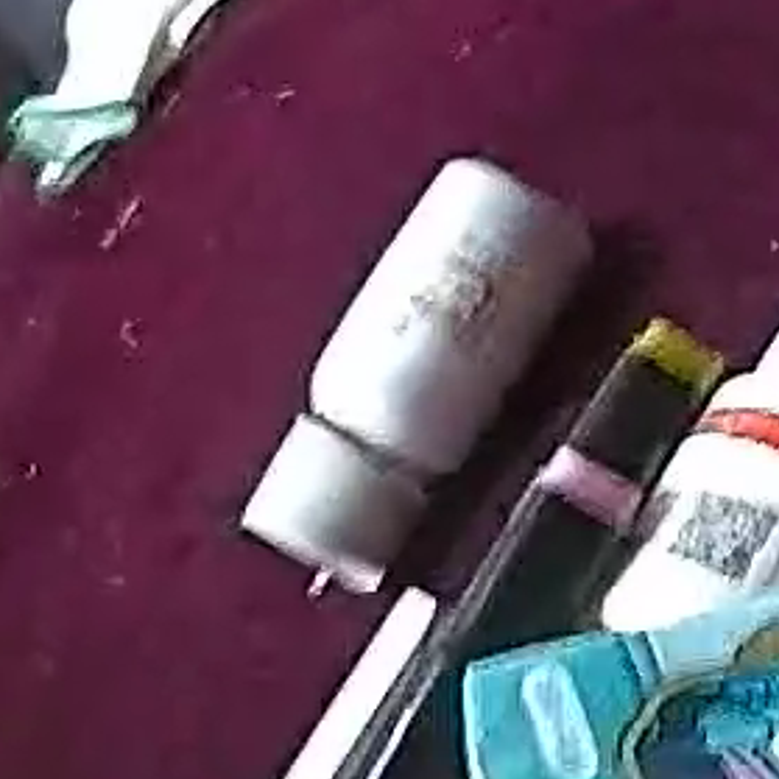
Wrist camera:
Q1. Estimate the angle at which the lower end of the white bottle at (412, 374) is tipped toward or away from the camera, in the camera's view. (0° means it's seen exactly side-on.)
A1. toward by 2 degrees

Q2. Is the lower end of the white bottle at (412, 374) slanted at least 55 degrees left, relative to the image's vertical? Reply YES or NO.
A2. NO

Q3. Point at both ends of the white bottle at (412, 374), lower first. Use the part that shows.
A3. (298, 565) and (530, 187)

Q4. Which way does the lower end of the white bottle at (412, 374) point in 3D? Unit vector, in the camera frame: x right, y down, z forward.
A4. x=-0.51, y=0.86, z=-0.03

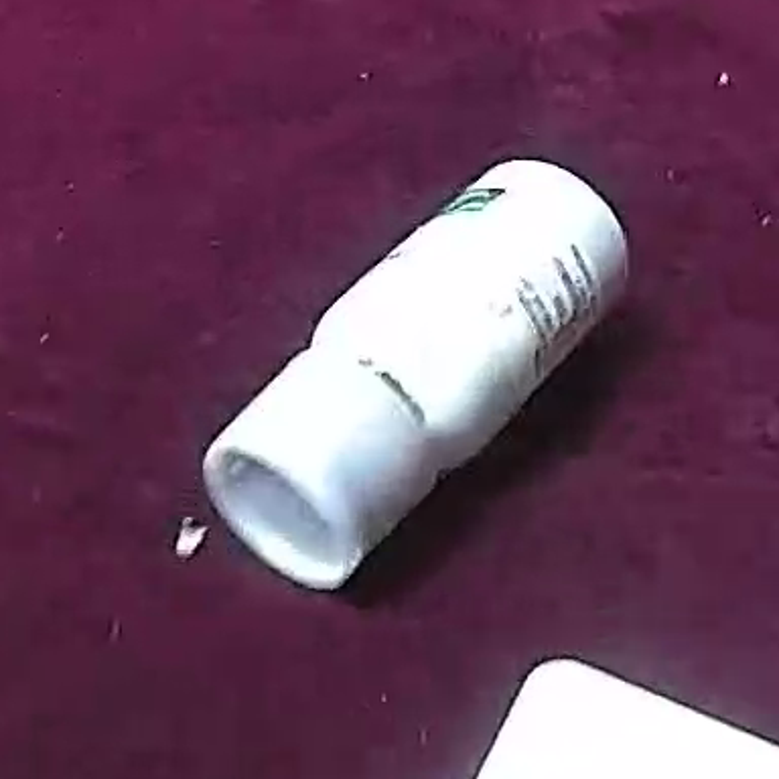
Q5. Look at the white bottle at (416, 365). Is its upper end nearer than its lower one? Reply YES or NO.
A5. NO

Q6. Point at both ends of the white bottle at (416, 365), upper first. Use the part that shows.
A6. (591, 189) and (249, 548)

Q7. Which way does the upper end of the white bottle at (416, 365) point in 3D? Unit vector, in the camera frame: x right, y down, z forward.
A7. x=0.61, y=-0.66, z=0.44

